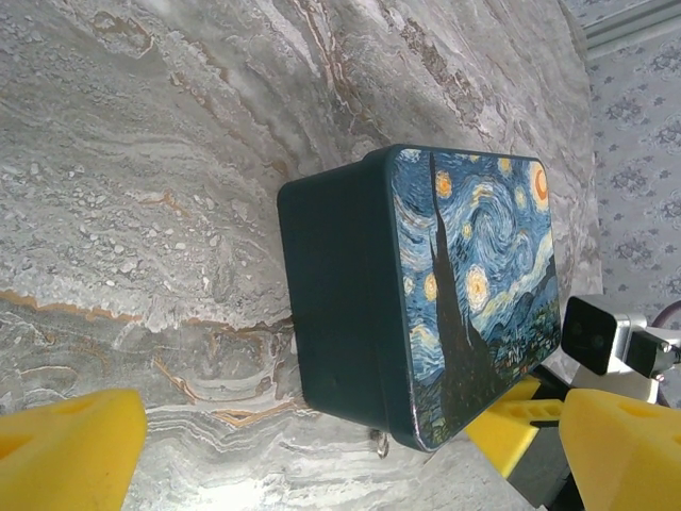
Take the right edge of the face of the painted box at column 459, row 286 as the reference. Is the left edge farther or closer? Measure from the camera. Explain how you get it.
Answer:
Normal (right, down, forward): x=0.69, y=-0.05, z=-0.72
Result: closer
